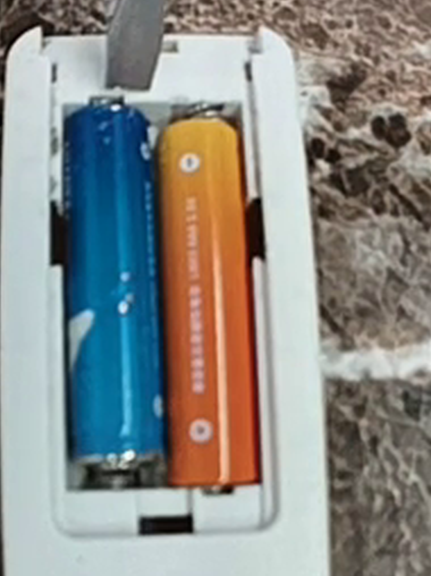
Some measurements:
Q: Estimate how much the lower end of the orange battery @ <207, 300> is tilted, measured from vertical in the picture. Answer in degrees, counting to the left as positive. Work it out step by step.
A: Ends: lower <214, 487>; upper <199, 114>
Result: -2
